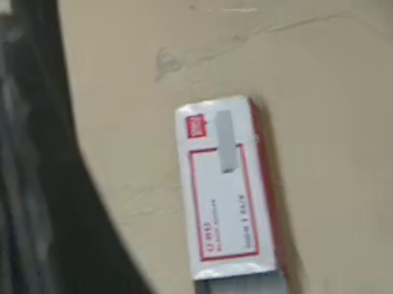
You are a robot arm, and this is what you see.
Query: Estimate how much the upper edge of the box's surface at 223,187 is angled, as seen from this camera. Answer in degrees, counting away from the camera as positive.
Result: 22
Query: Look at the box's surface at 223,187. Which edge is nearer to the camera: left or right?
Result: right
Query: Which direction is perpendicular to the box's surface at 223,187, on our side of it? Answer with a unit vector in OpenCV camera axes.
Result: [-0.39, -0.38, -0.84]
